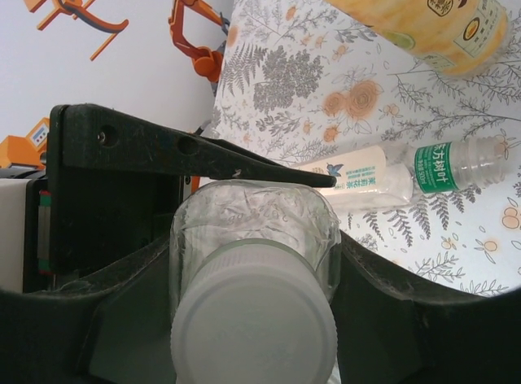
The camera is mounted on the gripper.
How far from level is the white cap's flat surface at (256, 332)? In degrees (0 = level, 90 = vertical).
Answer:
56 deg.
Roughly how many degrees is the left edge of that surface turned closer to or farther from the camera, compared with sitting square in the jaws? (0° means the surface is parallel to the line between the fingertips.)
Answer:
4 deg closer to the camera.
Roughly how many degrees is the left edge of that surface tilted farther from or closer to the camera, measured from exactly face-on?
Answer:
3 deg closer to the camera.
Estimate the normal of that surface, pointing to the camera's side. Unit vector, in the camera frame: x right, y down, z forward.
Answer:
[0.06, -0.02, -1.00]
